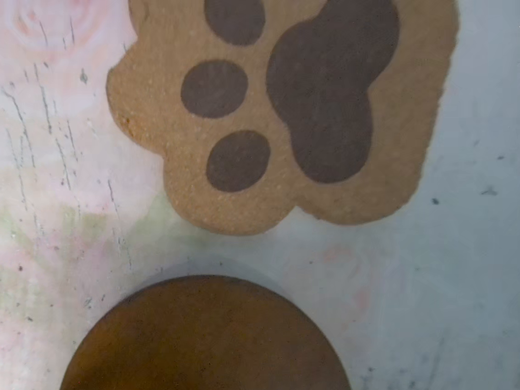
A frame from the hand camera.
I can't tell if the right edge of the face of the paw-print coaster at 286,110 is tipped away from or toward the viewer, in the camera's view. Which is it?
Away.
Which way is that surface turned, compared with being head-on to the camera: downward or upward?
Up.
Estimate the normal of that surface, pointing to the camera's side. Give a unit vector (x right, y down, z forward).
x=0.34, y=-0.22, z=-0.92
